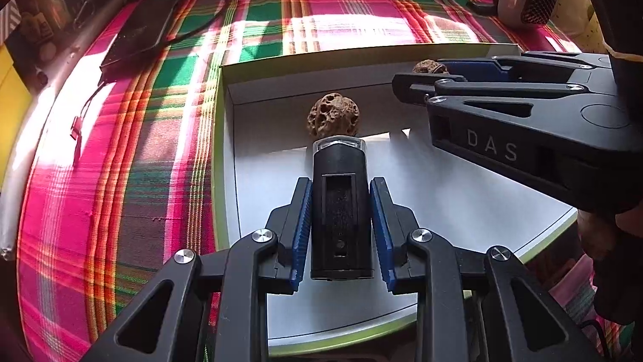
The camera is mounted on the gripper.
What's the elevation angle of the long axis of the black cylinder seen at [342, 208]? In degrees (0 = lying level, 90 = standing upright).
3°
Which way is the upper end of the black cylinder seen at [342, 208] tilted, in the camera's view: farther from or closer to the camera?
Farther
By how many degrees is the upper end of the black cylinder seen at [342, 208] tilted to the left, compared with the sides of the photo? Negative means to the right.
1
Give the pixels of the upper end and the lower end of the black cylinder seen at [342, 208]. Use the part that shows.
[340, 136] and [343, 279]
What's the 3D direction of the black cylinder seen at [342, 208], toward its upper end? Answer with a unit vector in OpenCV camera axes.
[0.02, -0.93, 0.36]
